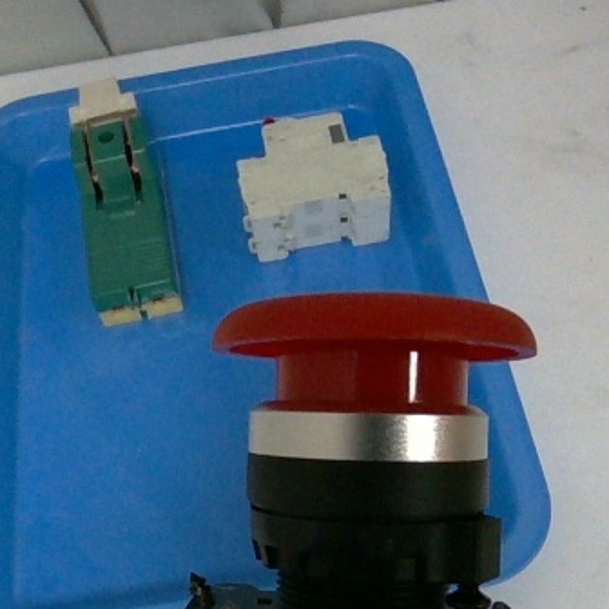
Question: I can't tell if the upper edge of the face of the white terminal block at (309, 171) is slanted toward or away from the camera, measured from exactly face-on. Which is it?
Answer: away

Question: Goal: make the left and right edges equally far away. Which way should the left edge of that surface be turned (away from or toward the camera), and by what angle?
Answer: turn it 4 deg toward the camera

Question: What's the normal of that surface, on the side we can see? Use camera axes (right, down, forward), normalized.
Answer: x=-0.05, y=-0.56, z=-0.83

